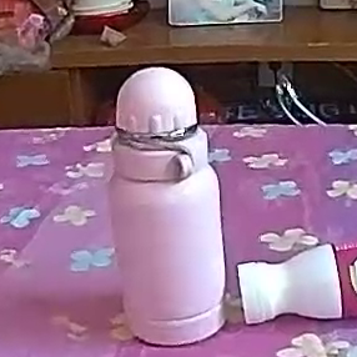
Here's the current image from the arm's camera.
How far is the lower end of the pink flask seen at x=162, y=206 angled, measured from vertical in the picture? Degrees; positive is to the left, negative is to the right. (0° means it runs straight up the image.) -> -4
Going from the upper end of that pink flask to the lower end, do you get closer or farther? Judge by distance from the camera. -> farther
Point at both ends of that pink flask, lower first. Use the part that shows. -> x=174, y=345 and x=155, y=67
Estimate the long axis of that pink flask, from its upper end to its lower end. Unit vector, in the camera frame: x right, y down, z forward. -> (0.05, 0.96, 0.28)
